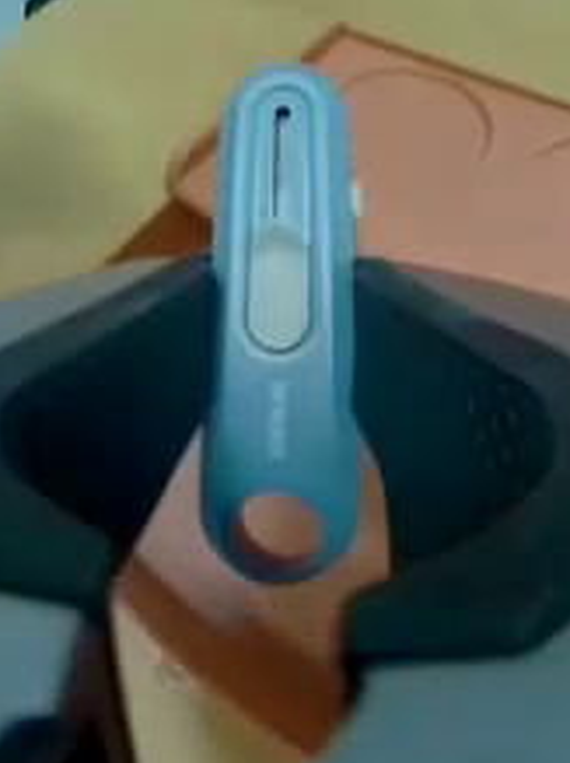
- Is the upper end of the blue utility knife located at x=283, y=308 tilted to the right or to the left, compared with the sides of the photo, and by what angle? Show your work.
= Ends: upper x=293, y=67; lower x=272, y=580
Result: Right by 2 degrees
